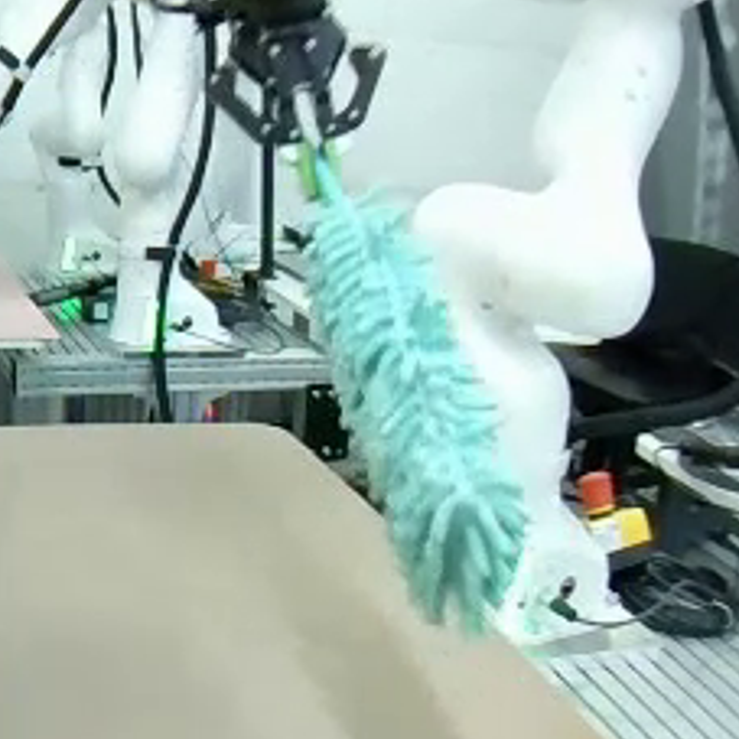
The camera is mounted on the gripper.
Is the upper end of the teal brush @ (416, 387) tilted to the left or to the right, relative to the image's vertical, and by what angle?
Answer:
19° left
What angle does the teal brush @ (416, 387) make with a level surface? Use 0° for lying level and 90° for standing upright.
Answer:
30°
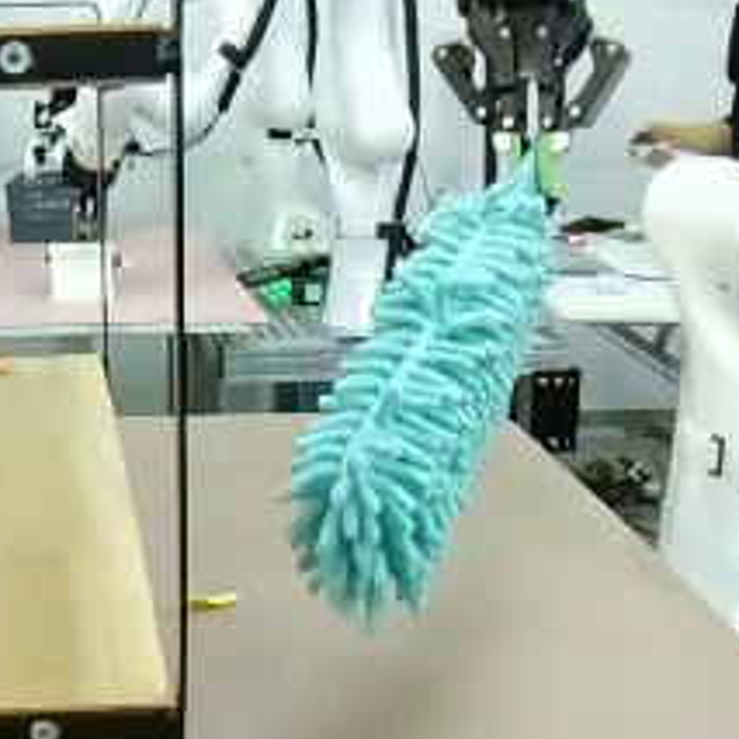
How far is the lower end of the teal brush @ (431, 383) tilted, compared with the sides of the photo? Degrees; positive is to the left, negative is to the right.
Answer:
26
